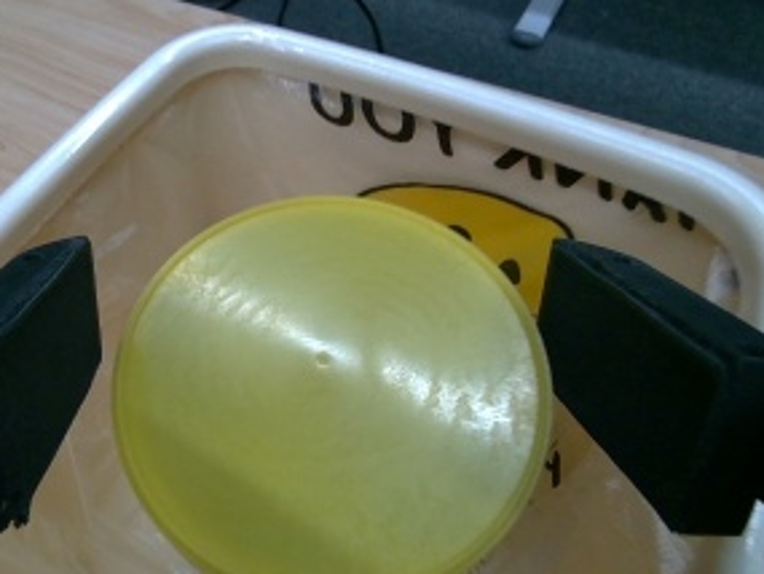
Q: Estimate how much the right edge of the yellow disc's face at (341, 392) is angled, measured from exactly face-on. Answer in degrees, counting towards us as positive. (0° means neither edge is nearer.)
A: -1
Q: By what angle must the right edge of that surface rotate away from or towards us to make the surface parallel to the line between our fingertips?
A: Turn it away from us by 5 degrees
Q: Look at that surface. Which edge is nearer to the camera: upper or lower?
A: Lower
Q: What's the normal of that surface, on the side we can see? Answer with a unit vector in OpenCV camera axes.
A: (0.08, -0.49, -0.87)
